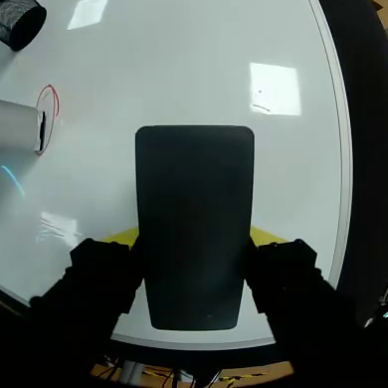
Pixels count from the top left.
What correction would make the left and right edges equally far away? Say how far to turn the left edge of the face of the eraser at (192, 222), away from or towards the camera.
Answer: Turn it away from the camera by 1 deg.
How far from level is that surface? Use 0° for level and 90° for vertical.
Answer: 5 deg.
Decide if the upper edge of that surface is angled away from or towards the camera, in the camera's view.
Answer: Towards the camera.
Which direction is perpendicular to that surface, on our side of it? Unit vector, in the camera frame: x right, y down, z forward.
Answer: [0.02, 0.21, -0.98]
